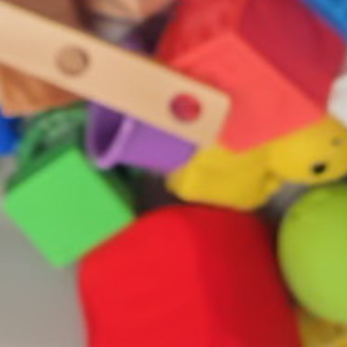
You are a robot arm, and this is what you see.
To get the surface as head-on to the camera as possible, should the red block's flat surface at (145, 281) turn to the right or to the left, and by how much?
turn it 36° right

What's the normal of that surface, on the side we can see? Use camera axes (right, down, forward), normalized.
(-0.56, -0.10, -0.82)

